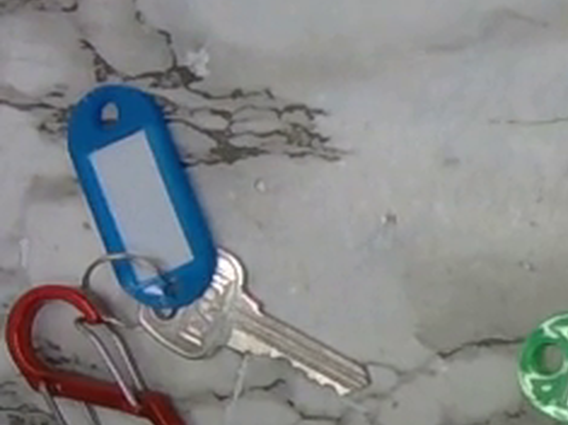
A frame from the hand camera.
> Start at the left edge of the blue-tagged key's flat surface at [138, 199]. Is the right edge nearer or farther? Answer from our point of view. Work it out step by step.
Normal (right, down, forward): [-0.56, -0.10, -0.83]
Result: nearer
